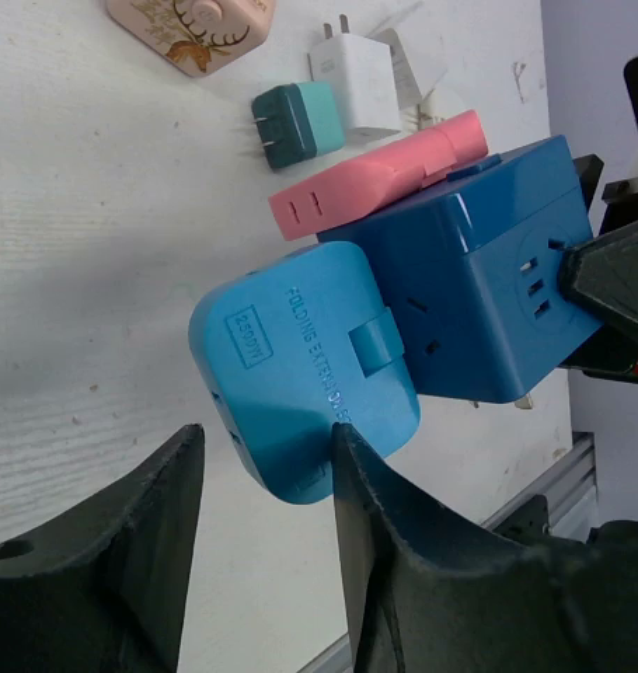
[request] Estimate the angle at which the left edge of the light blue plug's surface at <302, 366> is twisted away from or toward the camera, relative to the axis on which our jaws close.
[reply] 26° toward
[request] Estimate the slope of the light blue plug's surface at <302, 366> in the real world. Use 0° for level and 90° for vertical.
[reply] 20°
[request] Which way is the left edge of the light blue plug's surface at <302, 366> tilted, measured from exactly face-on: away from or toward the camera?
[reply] toward
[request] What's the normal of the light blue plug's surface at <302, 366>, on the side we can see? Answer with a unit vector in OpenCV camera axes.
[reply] [0.49, 0.01, -0.87]
